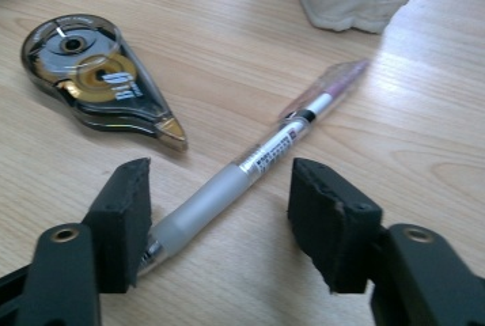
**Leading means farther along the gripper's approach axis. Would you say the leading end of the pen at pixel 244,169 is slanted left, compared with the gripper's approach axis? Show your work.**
Ends: right 363,58; left 137,269
Axis, left to right (right, down, forward): [0.64, -0.59, 0.49]
Fingers: [-0.15, -0.31, 0.94]
Result: No.

